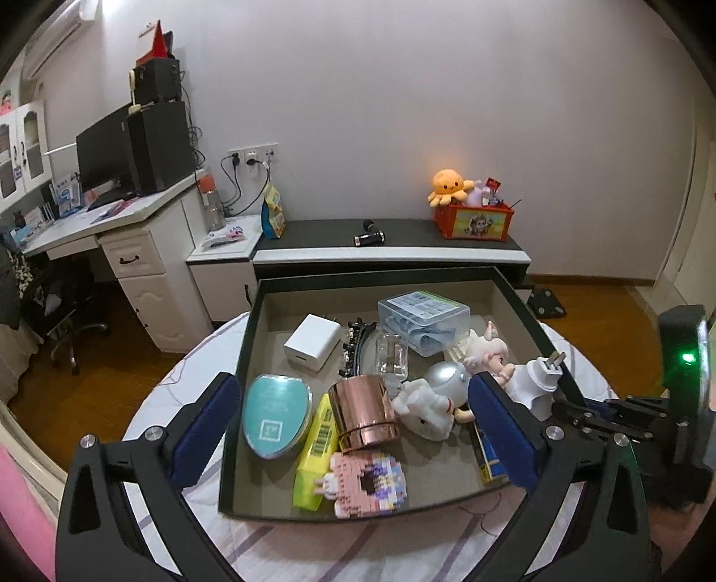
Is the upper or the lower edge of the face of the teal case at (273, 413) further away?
upper

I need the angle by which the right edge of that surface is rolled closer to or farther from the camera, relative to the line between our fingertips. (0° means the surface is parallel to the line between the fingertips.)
1° closer

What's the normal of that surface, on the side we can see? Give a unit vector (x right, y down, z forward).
(0.01, -0.72, -0.69)

